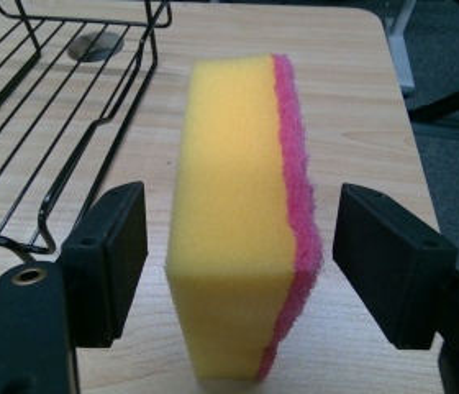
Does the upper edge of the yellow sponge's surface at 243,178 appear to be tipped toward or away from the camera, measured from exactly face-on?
away
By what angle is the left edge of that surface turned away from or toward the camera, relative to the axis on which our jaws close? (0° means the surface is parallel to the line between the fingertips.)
4° away
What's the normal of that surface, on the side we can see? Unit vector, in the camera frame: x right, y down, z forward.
[-0.02, -0.59, -0.81]
